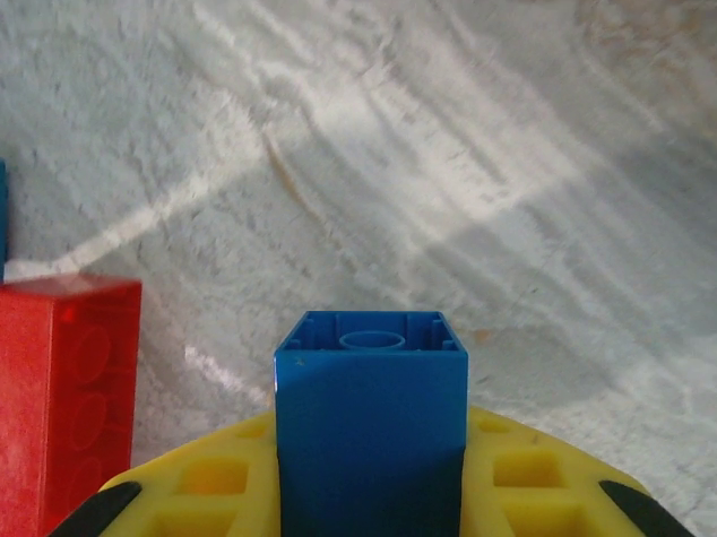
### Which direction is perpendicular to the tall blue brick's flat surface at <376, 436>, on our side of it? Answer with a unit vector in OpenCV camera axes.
(-0.02, 0.08, -1.00)

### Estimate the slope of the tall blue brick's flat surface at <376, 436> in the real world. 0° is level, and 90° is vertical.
1 degree

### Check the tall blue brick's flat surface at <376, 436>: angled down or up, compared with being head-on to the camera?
down

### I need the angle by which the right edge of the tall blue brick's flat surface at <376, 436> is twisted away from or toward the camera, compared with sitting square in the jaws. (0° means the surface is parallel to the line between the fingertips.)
0 degrees

